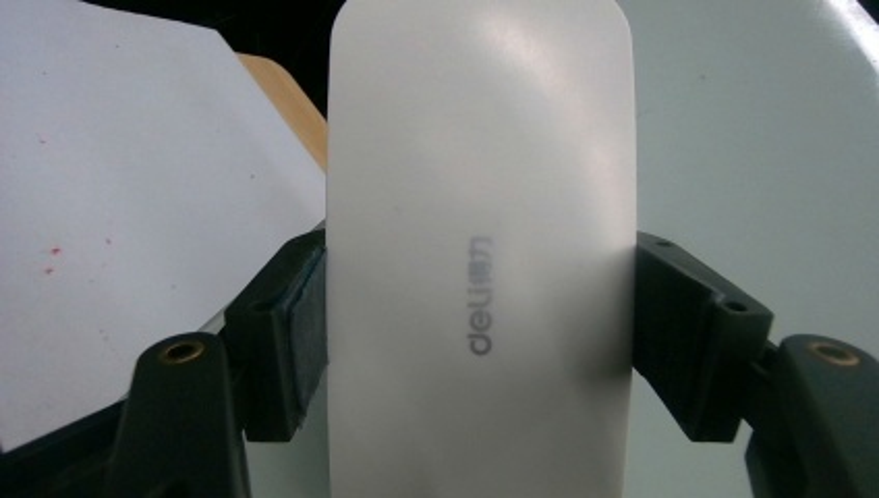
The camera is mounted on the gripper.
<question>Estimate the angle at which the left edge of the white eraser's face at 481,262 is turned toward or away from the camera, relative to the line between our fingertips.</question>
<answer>0 degrees.</answer>
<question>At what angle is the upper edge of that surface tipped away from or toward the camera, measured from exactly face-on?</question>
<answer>Toward the camera by 2 degrees.</answer>
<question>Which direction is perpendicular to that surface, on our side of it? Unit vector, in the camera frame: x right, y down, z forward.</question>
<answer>(0.01, 0.01, -1.00)</answer>
